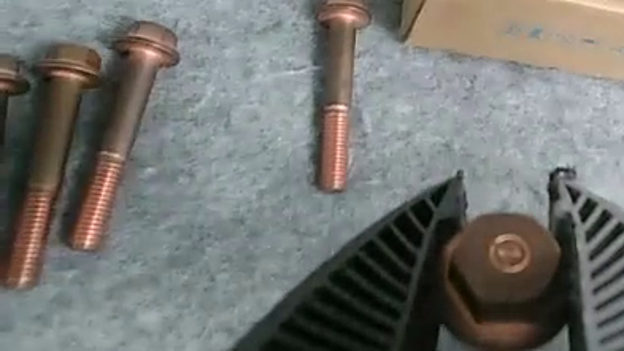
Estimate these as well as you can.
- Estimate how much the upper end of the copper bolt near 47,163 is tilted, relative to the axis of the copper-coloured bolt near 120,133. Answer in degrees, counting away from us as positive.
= 0
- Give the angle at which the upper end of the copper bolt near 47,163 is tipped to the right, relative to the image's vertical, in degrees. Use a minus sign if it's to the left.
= 13
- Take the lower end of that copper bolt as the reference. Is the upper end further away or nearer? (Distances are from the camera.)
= further away
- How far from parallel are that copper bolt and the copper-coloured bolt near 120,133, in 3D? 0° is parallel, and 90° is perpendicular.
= 6°
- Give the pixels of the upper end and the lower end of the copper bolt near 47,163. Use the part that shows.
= 74,44 and 20,288
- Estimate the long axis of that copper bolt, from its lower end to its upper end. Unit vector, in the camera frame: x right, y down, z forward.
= (0.09, -0.98, 0.20)
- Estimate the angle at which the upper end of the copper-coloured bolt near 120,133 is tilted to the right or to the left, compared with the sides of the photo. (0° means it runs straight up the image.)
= 18° right
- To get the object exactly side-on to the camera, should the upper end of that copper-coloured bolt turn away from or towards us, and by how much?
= turn it 14° towards us
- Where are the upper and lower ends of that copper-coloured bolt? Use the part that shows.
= 155,23 and 82,250
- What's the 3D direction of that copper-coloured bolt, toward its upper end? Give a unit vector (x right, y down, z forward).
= (0.18, -0.95, 0.24)
